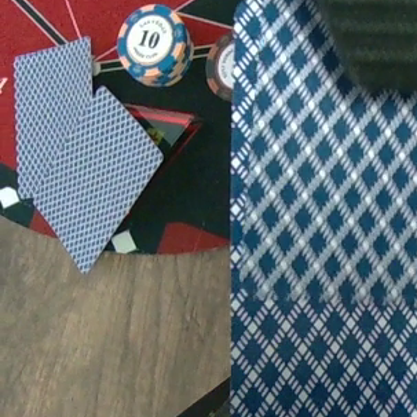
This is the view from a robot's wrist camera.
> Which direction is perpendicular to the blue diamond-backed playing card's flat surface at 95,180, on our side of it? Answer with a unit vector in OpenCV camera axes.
x=-0.70, y=-0.01, z=-0.71
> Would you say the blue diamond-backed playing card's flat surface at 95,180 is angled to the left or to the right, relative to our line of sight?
Left.
